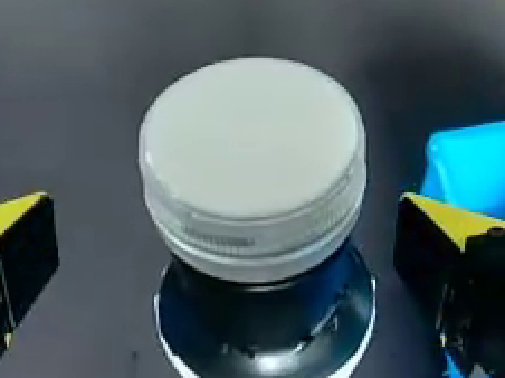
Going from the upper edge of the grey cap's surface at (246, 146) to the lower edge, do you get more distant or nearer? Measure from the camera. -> nearer
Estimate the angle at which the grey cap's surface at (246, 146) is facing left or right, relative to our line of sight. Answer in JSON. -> {"direction": "left", "degrees": 6}
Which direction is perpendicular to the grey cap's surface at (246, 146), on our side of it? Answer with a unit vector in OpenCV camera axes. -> (-0.07, -0.53, -0.84)
